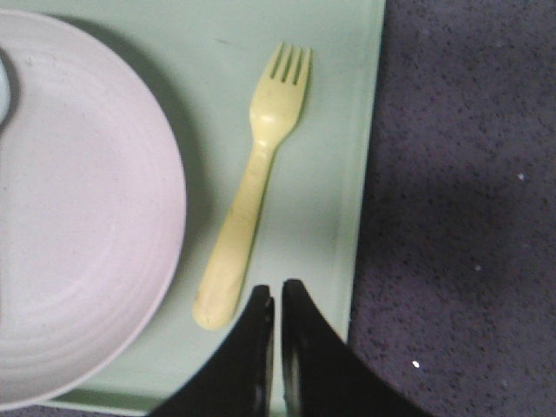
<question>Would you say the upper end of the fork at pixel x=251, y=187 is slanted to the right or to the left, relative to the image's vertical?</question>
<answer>to the right</answer>
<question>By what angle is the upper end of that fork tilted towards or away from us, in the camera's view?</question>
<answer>3° away from us</answer>
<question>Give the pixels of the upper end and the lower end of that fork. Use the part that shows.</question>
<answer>x=293, y=44 and x=208, y=329</answer>
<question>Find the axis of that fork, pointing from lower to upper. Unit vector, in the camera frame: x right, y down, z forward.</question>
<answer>[0.28, -0.96, 0.02]</answer>
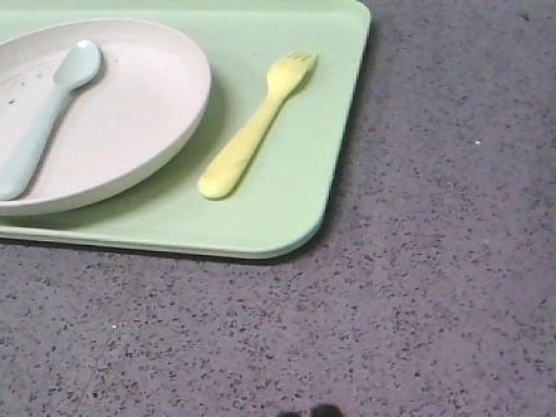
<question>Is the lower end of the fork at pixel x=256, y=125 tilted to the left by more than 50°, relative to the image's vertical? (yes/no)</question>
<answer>no</answer>
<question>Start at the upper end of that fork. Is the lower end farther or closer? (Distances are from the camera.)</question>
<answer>closer</answer>
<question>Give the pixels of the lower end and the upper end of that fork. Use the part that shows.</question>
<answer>x=209, y=199 and x=305, y=47</answer>
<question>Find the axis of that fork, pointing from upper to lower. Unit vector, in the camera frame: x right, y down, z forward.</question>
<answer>[-0.36, 0.66, -0.66]</answer>
